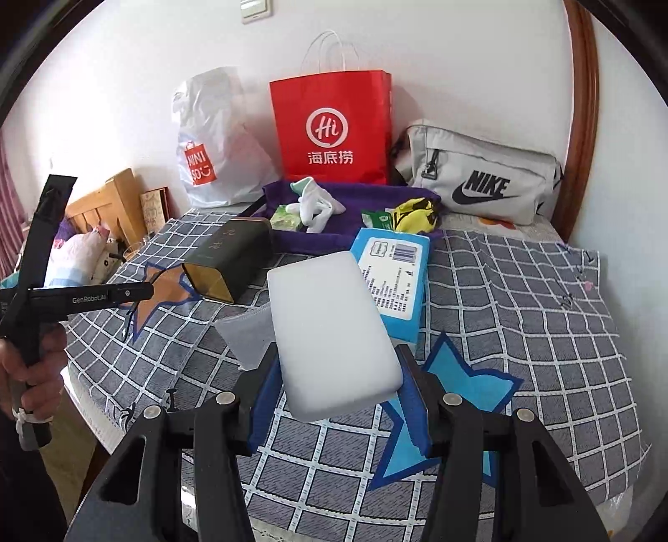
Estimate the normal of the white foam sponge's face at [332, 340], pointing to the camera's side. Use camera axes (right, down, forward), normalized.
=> (-0.06, -0.61, -0.79)
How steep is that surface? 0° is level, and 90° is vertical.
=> 12 degrees.
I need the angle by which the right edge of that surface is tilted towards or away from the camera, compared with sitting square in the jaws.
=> Towards the camera by 3 degrees.
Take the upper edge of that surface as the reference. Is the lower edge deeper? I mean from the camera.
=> Nope.
